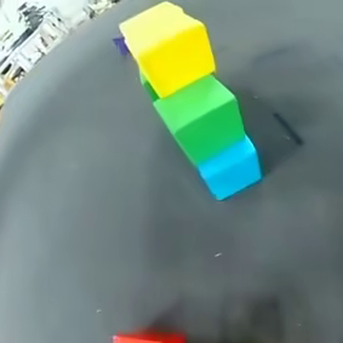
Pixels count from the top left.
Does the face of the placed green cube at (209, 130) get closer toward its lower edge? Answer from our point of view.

no

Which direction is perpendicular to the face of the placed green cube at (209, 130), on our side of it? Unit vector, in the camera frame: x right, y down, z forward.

x=0.31, y=0.63, z=-0.71

